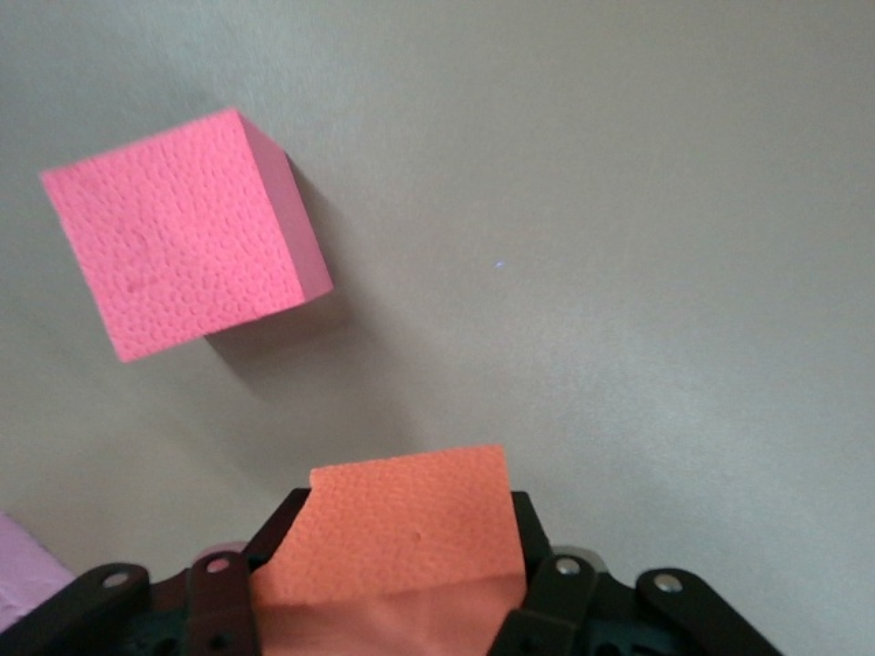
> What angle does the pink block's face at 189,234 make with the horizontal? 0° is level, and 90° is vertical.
1°.
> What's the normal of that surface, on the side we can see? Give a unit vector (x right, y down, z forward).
[0.05, 0.12, -0.99]
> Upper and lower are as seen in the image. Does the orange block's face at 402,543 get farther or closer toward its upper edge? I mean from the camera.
Farther.
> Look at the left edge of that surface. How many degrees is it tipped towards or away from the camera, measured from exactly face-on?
Away from the camera by 5°.
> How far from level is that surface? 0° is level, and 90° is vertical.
76°.
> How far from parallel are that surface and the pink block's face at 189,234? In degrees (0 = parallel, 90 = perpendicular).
75°.
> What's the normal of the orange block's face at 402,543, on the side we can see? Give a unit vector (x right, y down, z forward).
[-0.03, -0.93, -0.37]
